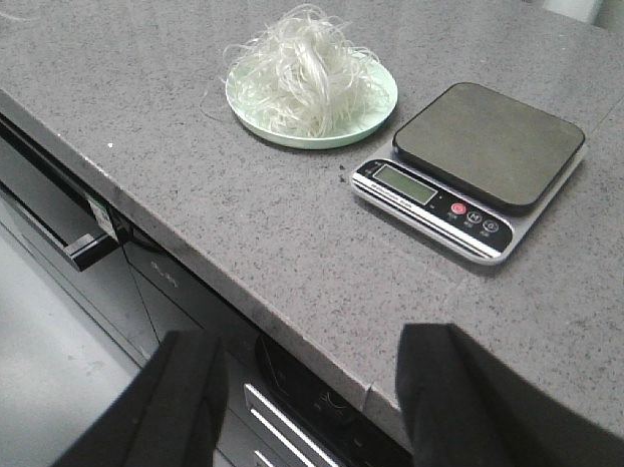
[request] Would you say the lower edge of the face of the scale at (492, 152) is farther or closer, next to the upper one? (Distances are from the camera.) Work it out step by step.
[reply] Normal (right, down, forward): x=0.04, y=-0.64, z=-0.77
Result: Closer
